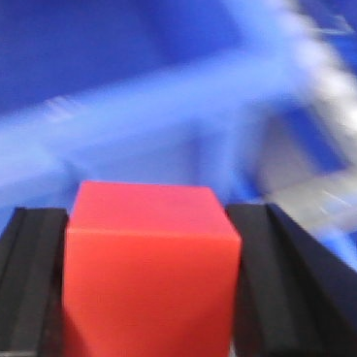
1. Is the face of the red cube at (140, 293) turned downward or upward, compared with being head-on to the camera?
Down
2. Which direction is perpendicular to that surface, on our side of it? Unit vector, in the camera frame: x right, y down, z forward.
[0.13, 0.32, -0.94]
